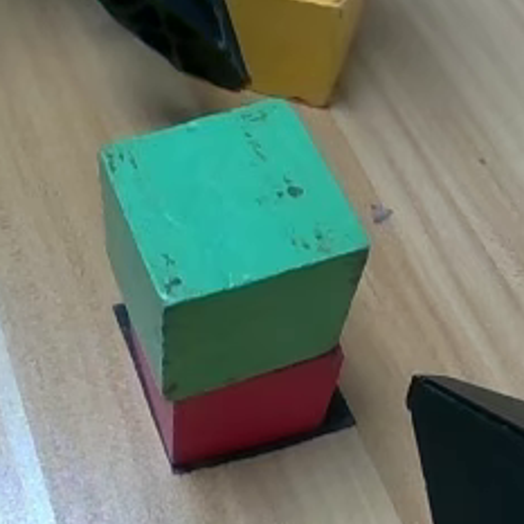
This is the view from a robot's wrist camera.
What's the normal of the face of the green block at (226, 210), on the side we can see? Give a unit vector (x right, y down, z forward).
[0.07, -0.56, -0.82]
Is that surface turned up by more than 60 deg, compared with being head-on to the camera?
no
